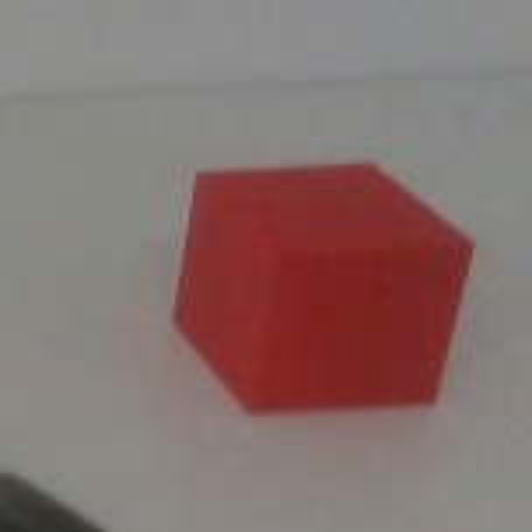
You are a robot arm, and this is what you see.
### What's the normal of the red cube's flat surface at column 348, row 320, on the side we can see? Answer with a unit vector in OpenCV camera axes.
(0.36, 0.43, -0.83)

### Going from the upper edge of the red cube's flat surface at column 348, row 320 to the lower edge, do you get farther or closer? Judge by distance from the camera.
Farther.

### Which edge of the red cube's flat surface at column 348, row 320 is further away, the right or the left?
Right.

